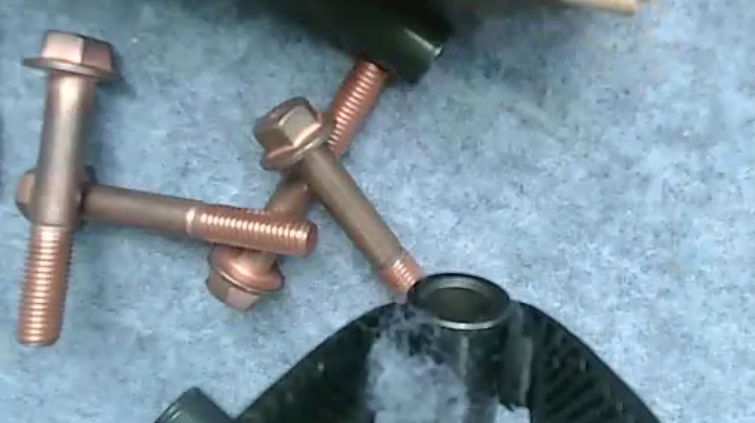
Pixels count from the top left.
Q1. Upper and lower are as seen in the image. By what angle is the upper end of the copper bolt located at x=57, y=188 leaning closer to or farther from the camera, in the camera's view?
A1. closer to the camera by 8°

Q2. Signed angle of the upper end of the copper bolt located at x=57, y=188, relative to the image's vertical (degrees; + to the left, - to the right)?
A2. -7

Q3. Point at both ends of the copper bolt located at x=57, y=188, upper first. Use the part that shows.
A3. x=77, y=35 and x=38, y=345

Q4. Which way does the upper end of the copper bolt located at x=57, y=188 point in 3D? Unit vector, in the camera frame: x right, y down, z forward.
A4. [0.15, -0.98, -0.11]

